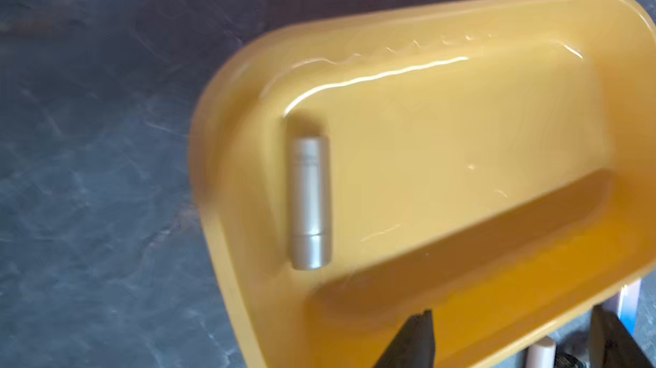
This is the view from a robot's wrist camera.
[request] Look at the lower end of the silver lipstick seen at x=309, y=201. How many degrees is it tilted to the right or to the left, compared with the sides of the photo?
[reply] 1° right
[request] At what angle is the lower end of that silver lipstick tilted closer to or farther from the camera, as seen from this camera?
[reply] 9° farther
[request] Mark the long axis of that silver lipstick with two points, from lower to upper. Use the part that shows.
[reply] x=310, y=270 and x=308, y=135
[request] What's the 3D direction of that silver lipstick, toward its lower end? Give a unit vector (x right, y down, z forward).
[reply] [0.05, 0.99, 0.12]
